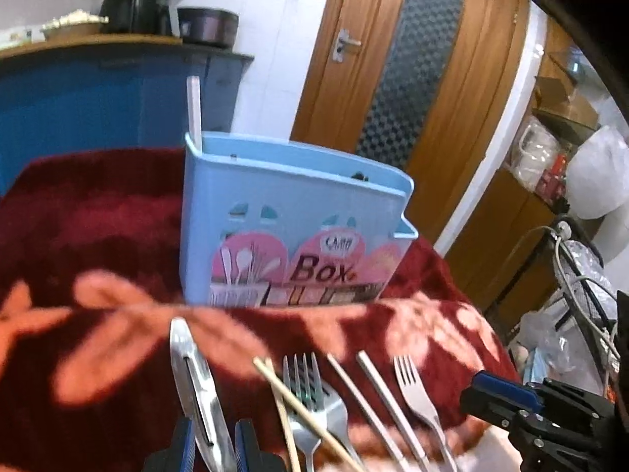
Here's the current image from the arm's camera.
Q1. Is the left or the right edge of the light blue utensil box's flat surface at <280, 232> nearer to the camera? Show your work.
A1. Normal (right, down, forward): x=0.35, y=0.55, z=-0.76
Result: Left

